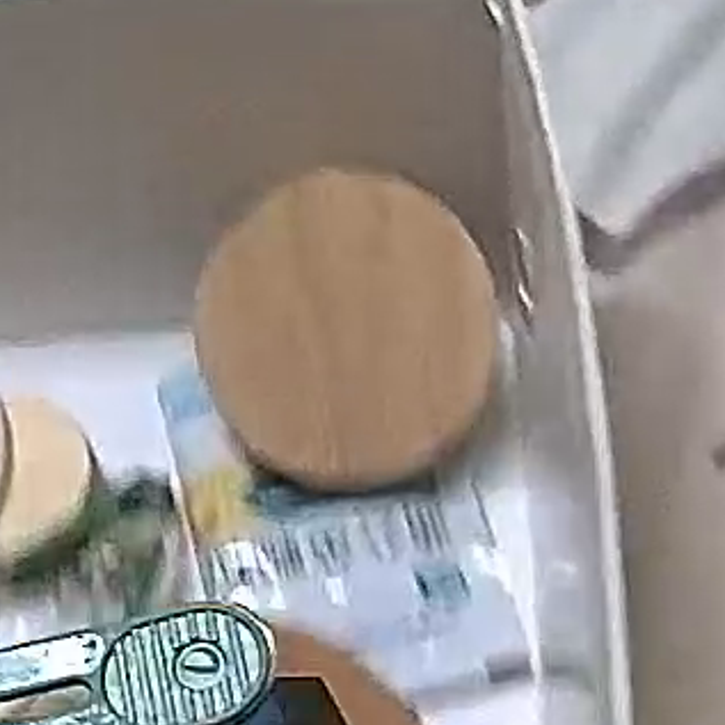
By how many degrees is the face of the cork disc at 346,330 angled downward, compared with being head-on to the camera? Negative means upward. 8
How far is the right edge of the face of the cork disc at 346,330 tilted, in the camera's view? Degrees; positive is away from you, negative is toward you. -5
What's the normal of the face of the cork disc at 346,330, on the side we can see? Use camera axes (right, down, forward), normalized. [-0.07, 0.16, -0.99]
